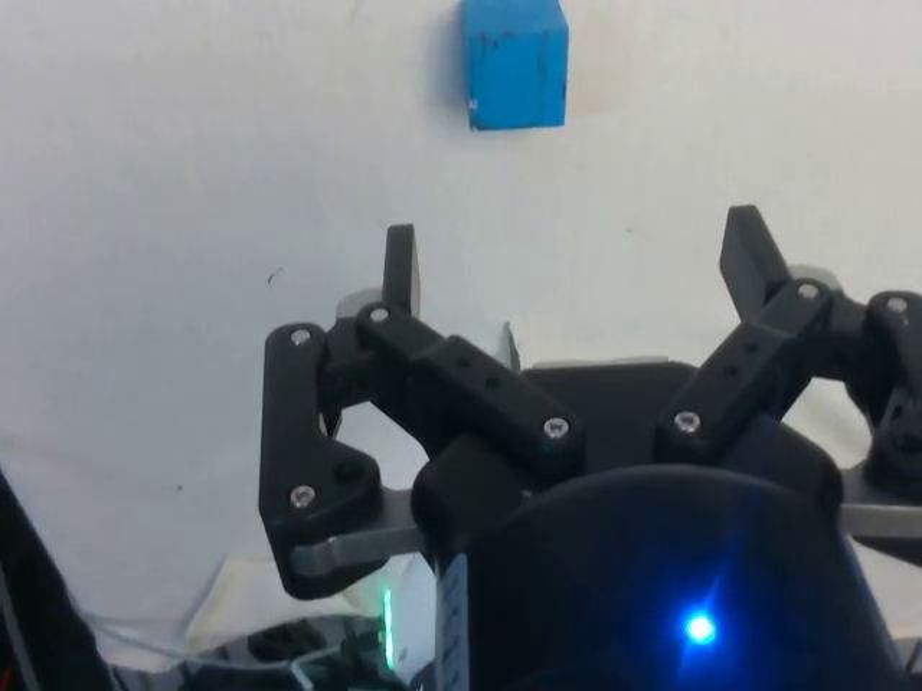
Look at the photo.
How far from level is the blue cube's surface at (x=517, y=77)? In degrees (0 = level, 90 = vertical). 1°.
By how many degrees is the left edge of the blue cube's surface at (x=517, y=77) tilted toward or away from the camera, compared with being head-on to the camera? 5° toward.
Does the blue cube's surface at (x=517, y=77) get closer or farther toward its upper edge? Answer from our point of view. Closer.
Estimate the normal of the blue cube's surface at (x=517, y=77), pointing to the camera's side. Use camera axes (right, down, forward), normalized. x=0.03, y=0.61, z=-0.79
